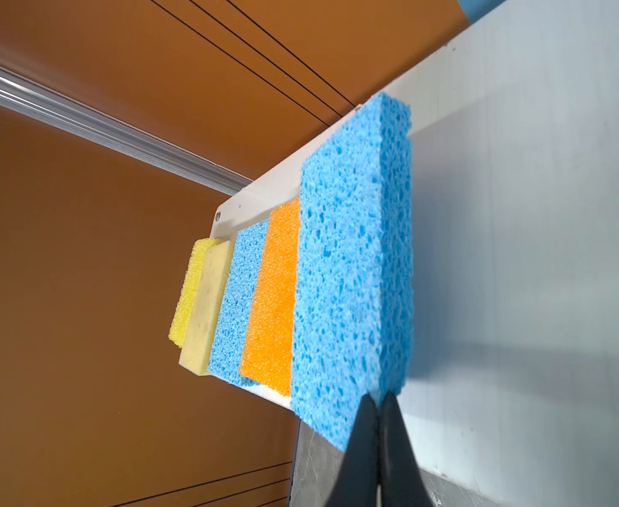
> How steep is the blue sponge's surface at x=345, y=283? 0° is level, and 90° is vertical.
9°.
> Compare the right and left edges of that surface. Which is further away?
The left edge.
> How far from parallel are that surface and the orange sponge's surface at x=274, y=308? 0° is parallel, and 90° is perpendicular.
9°.
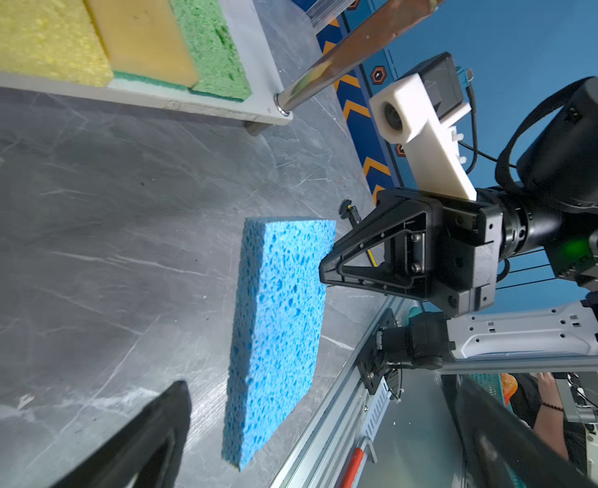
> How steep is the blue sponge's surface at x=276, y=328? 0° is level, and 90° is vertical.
29°.
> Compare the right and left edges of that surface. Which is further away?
The right edge.
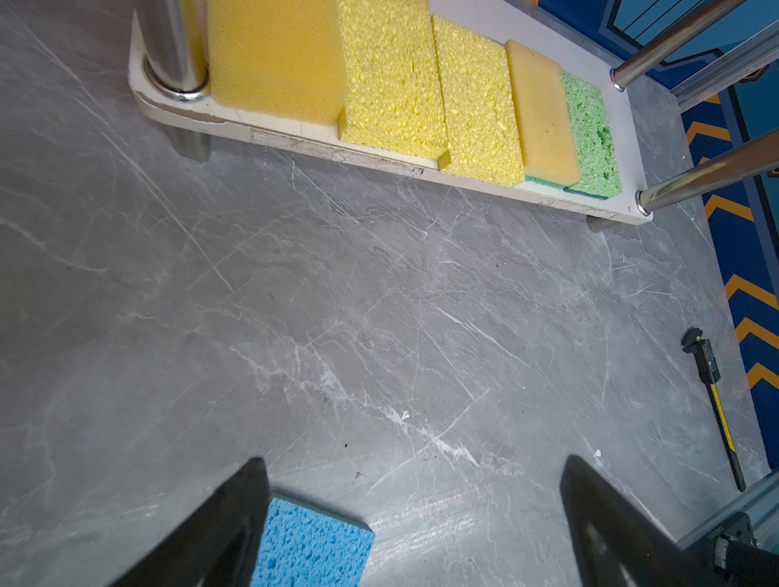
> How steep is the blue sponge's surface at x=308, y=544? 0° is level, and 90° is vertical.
0°.
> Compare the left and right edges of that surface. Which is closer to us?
The left edge.
